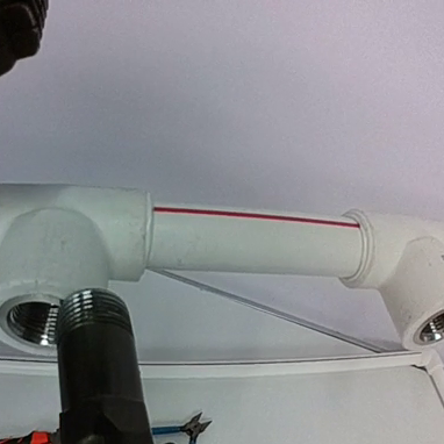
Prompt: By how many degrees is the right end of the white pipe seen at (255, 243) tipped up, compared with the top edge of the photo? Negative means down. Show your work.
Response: Ends: right (361, 252); left (149, 236)
Result: -4

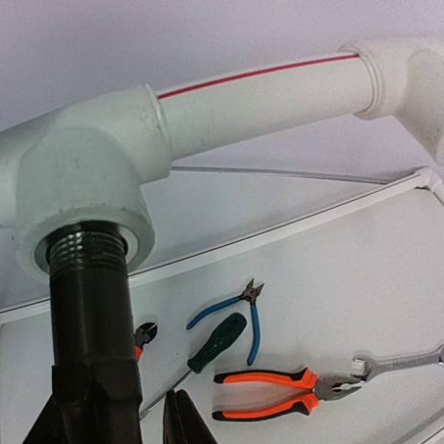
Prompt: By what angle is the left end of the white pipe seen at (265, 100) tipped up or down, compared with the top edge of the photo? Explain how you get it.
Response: Ends: left (163, 129); right (369, 77)
Result: 14 degrees down

